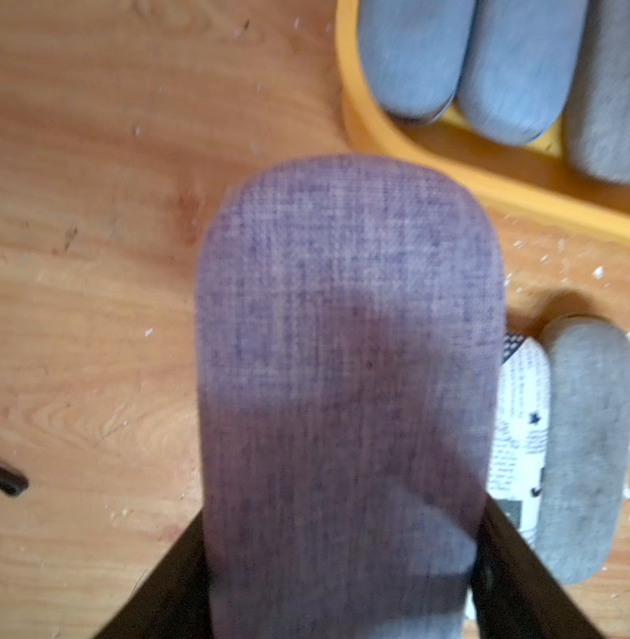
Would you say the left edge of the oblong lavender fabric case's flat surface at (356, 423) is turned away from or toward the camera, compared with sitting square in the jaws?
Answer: Toward.
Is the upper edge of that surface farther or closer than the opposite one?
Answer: Closer.
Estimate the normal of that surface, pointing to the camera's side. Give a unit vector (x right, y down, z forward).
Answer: (0.07, 0.21, -0.98)
